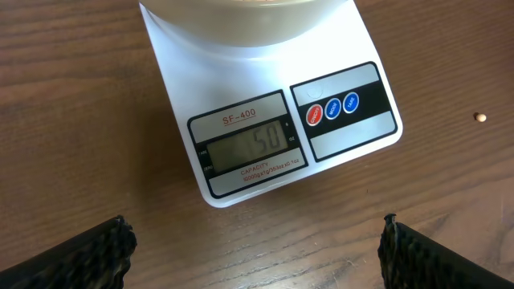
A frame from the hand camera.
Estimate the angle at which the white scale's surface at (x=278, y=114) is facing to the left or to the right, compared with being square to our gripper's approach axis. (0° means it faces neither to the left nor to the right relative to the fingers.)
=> right by 9°
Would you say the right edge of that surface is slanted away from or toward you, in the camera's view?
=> away
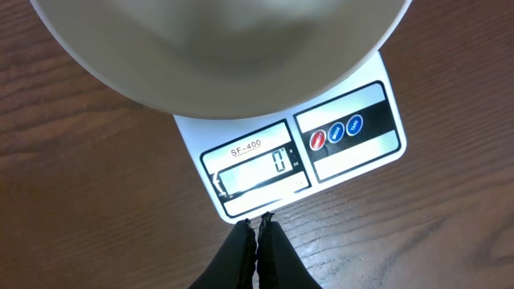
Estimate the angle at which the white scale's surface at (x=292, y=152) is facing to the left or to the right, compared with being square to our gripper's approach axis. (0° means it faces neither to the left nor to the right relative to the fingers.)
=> right by 2°
